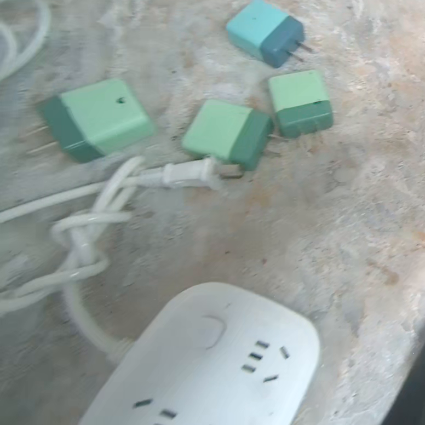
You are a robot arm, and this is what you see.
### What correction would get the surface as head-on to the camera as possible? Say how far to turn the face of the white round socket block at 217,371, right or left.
Turn it 12° right

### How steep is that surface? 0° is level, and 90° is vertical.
0°

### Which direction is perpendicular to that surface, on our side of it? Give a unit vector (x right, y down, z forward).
x=-0.23, y=-0.25, z=-0.94

